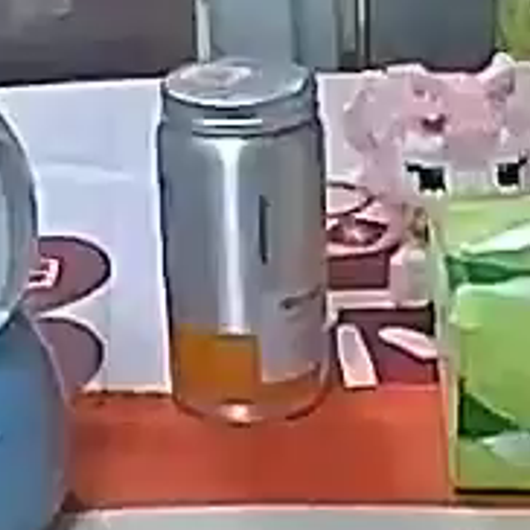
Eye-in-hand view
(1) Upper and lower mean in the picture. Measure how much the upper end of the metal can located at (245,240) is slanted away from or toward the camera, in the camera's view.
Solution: Toward the camera by 21°.
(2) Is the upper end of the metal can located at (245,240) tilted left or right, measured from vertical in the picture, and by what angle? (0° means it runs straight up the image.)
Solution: Left by 5°.
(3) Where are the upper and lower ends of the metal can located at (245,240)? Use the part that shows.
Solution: (227,59) and (262,422)
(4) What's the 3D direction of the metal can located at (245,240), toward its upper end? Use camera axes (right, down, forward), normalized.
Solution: x=-0.08, y=-0.93, z=-0.36
